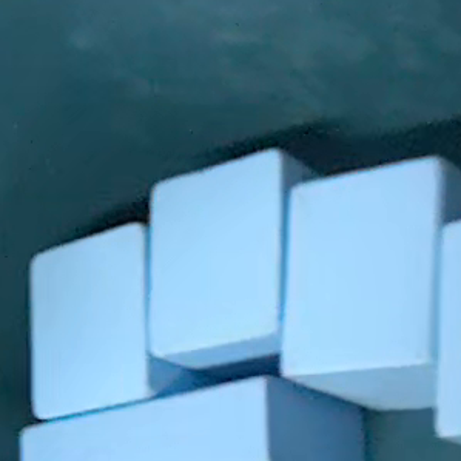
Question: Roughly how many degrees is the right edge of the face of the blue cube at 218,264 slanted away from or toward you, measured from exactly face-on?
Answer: toward me by 42 deg

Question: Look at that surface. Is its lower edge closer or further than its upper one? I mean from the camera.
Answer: closer

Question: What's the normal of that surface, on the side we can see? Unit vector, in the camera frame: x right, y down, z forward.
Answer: (-0.63, -0.27, -0.73)

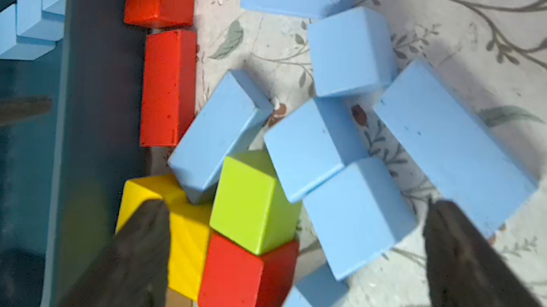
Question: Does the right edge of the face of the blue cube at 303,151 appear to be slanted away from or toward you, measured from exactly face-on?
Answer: toward me

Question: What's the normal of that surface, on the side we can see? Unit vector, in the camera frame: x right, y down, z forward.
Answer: (-0.56, 0.04, -0.83)

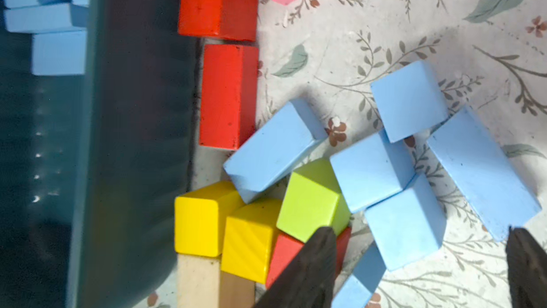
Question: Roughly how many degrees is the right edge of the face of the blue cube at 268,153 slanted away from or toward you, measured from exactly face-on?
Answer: toward me by 38 deg

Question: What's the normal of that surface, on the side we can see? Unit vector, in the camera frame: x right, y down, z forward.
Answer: (-0.60, 0.17, -0.78)

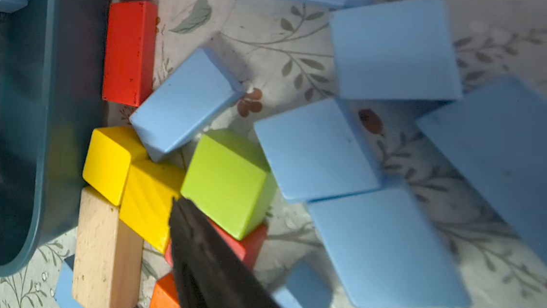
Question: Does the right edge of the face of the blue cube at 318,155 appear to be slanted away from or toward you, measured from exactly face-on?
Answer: toward me

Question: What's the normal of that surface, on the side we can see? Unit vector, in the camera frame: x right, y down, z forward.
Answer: (-0.26, 0.11, -0.96)

